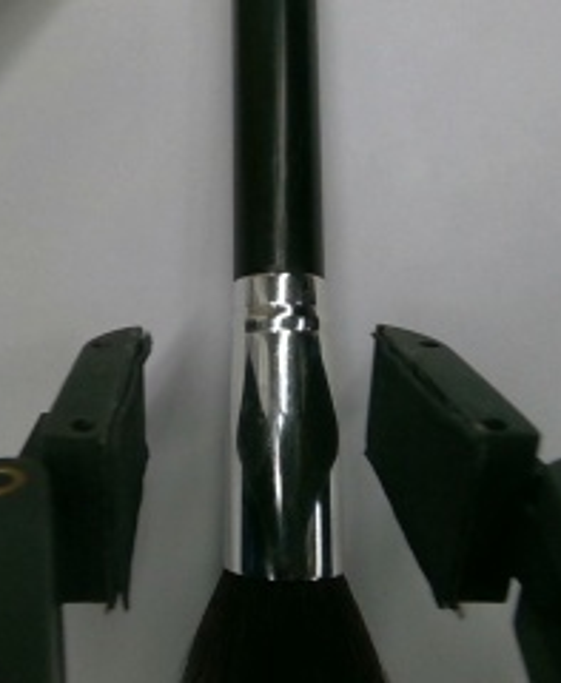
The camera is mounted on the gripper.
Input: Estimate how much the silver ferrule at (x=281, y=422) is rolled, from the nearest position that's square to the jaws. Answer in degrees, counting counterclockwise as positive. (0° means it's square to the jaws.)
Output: 1
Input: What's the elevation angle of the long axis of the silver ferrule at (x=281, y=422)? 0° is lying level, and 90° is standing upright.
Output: 4°
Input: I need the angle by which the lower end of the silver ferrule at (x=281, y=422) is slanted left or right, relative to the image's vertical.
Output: right by 2°
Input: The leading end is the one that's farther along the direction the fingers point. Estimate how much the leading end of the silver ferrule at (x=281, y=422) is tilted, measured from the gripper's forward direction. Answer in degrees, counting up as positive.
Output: 62
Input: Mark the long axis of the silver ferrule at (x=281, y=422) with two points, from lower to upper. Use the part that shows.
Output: (x=286, y=579) and (x=275, y=275)
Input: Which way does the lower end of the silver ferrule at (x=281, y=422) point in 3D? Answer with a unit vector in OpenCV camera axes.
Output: (0.03, 0.98, -0.18)
